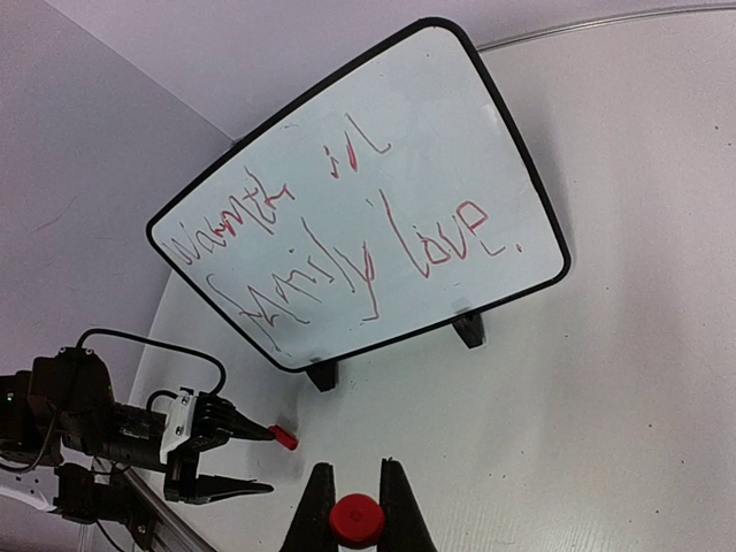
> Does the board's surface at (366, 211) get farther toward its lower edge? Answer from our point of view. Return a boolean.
true
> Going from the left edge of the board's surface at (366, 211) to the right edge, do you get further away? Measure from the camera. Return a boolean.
false
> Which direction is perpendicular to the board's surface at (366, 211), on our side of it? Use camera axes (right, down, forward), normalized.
[-0.15, 0.64, -0.75]
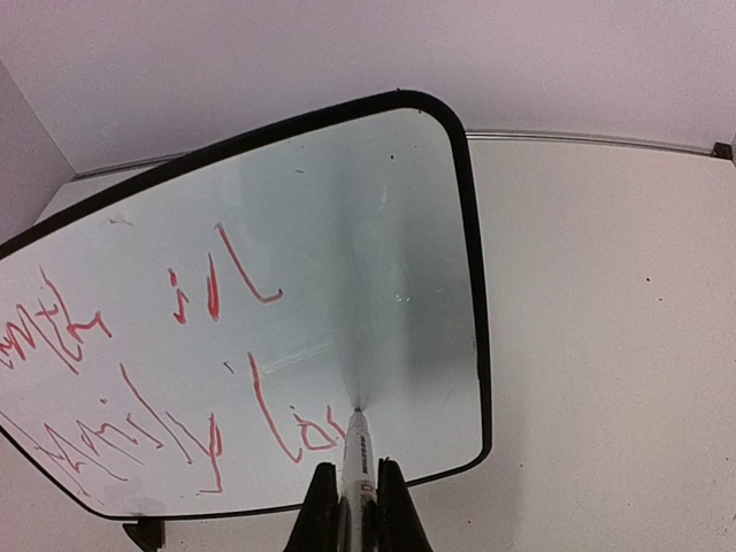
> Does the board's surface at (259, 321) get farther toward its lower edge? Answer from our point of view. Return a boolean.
true
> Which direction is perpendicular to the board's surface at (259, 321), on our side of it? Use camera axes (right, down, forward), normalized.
[0.13, 0.50, -0.85]
